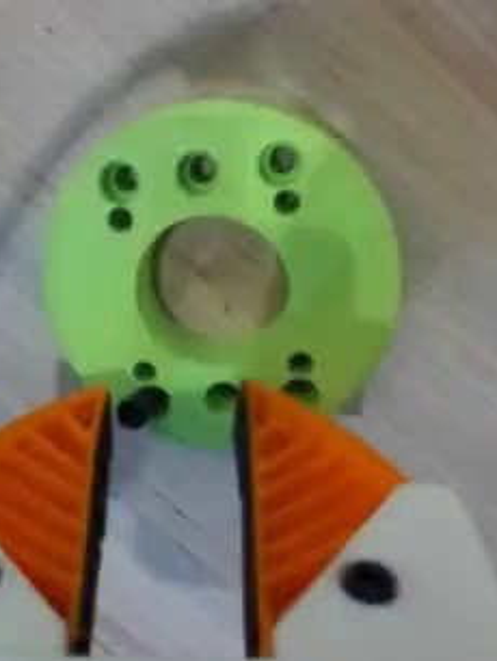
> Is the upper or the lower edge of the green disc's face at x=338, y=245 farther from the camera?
the lower edge
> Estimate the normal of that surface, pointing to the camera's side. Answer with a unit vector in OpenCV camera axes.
[-0.08, 0.31, -0.95]
